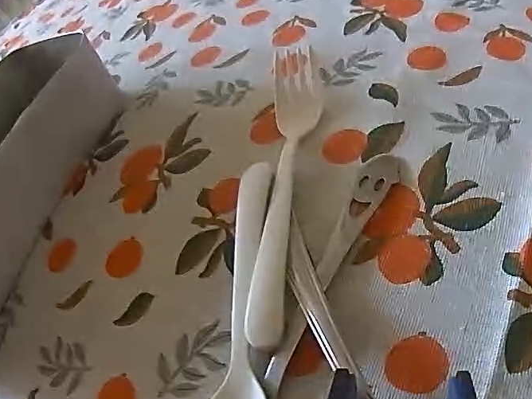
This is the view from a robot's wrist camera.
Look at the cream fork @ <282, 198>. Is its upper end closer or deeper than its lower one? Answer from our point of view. deeper
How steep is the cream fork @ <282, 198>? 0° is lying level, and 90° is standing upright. 6 degrees
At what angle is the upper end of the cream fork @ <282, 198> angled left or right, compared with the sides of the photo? 9 degrees right
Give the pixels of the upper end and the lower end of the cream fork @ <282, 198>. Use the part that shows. <310, 47> and <262, 351>
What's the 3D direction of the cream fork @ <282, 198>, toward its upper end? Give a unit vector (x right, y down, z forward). (0.13, -0.72, 0.68)
